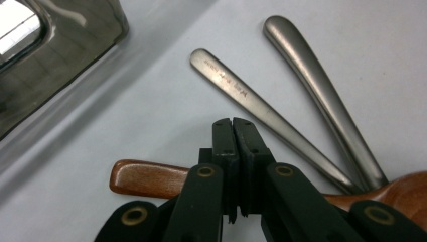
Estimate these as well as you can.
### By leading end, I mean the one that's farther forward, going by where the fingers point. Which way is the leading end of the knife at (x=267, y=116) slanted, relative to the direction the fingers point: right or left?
left

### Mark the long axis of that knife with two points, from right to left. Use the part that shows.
(x=355, y=189) and (x=192, y=52)

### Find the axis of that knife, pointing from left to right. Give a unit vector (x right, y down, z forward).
[0.74, 0.66, -0.15]

